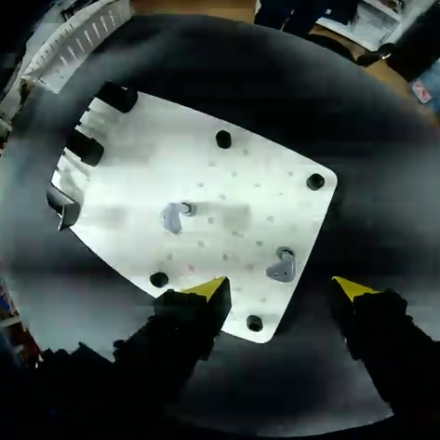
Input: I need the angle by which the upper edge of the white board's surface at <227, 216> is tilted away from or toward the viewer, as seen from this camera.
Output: 5° away
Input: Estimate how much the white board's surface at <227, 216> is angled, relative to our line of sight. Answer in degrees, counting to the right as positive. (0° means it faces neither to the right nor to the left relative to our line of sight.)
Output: -4
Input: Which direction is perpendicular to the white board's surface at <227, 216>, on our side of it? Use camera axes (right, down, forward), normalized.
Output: x=-0.11, y=-0.06, z=-0.99
